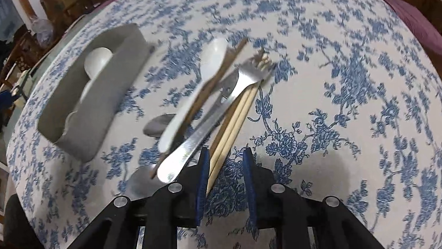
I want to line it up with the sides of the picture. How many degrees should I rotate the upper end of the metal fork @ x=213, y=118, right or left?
Turn it 40° left.
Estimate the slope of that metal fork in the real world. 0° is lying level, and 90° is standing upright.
2°.
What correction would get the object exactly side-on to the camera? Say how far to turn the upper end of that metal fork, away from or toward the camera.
Turn it 17° toward the camera.
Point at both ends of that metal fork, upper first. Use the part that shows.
x=265, y=55 and x=161, y=181
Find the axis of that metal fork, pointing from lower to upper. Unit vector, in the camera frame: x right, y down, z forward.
(0.61, -0.75, 0.24)
